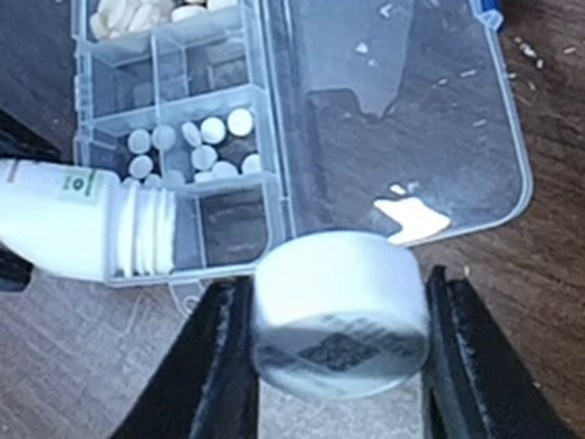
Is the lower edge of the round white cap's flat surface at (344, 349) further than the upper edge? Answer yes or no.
yes
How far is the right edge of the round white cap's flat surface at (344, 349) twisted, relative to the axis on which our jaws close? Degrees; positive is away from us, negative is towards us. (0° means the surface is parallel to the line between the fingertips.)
3
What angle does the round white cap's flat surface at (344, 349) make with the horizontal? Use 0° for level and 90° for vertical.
52°
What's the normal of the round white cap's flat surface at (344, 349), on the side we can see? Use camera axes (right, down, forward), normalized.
[0.00, 0.71, -0.71]
